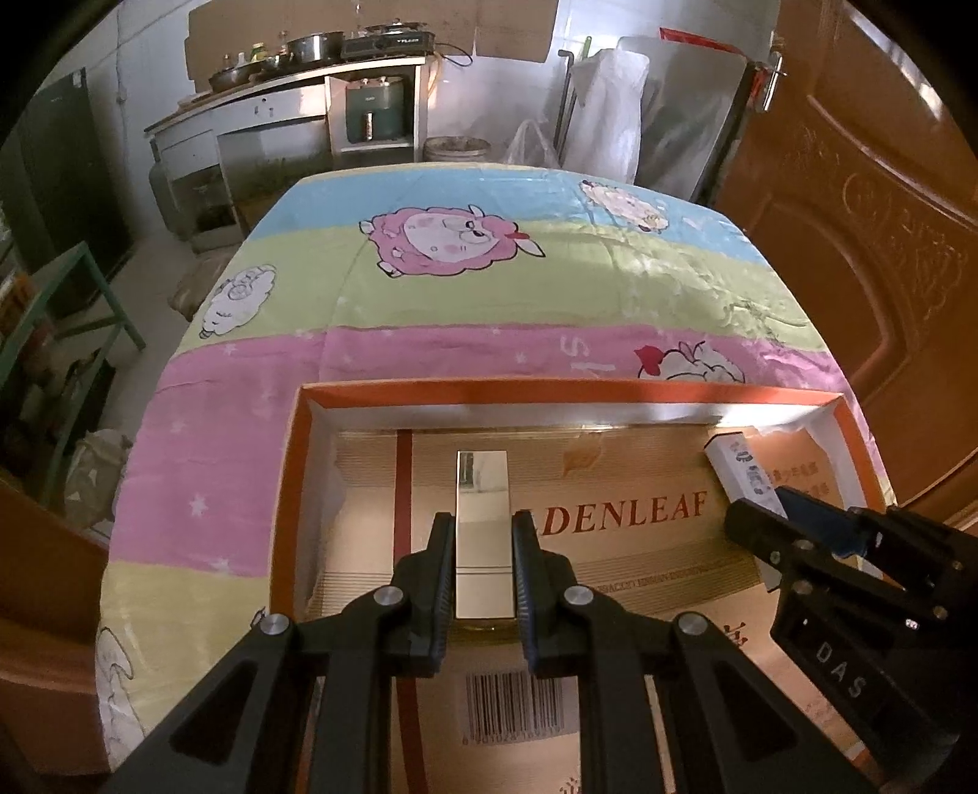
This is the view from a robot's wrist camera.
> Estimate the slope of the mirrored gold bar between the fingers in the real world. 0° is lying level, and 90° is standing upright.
4 degrees
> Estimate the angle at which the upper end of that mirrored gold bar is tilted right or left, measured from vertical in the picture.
2 degrees left
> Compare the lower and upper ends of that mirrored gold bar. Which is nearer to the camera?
the lower end
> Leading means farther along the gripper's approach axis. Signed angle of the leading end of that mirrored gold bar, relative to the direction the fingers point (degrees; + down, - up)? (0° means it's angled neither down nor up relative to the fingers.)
-39
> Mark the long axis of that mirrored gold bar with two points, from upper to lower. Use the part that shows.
480,450 and 485,620
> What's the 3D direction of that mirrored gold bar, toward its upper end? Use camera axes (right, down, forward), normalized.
(-0.04, -0.76, 0.65)
